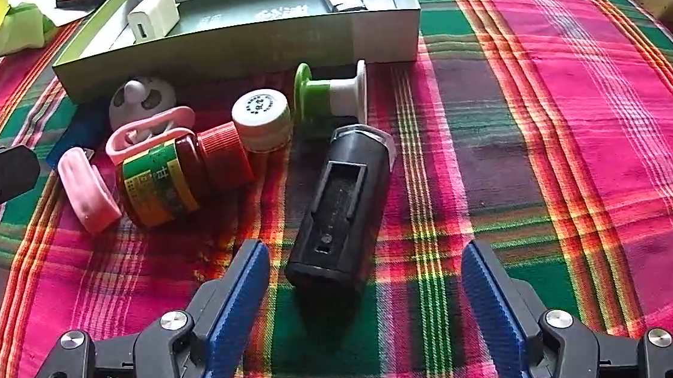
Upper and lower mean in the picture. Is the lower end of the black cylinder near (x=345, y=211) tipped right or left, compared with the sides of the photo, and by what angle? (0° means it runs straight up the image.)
18 deg left.

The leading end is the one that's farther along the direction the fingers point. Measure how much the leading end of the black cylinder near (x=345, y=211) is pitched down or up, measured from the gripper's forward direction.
41 deg up.

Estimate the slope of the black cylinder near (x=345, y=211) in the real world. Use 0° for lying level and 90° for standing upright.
5 deg.

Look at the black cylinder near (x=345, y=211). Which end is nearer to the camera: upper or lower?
Lower.

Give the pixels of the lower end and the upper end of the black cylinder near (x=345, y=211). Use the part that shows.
(x=317, y=295) and (x=373, y=127)

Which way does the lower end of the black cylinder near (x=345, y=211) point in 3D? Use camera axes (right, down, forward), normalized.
x=-0.30, y=0.84, z=-0.45

